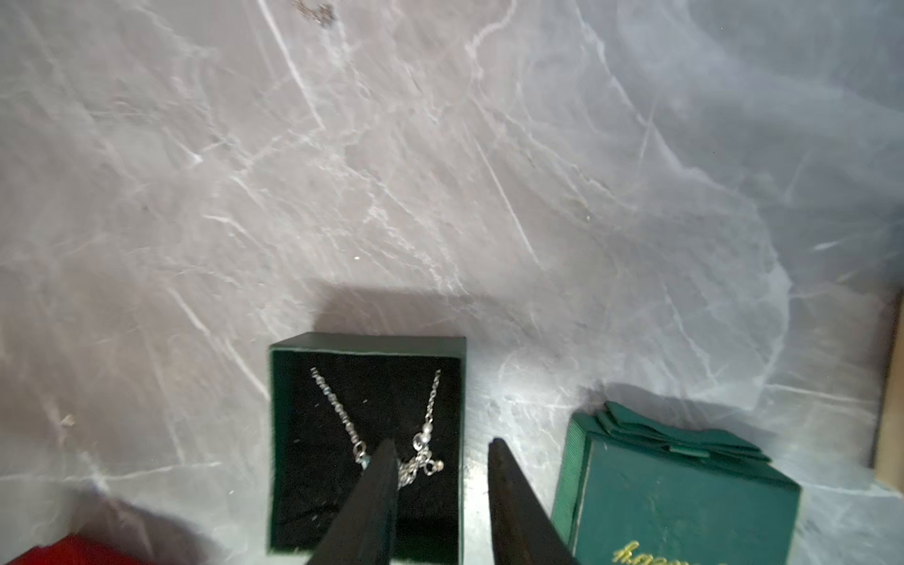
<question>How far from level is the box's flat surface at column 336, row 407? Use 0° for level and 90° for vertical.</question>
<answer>4°</answer>
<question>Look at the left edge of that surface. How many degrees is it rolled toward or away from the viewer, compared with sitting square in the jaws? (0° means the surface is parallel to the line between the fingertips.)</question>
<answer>0°</answer>
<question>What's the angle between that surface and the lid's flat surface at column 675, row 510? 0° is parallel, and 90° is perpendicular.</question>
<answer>5°</answer>
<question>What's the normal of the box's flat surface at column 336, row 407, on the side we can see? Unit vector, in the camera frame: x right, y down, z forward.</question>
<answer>[0.02, 0.00, -1.00]</answer>
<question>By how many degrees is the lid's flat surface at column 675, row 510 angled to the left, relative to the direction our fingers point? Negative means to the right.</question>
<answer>5</answer>
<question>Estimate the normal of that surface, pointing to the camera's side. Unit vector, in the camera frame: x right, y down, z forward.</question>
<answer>[-0.05, 0.05, -1.00]</answer>
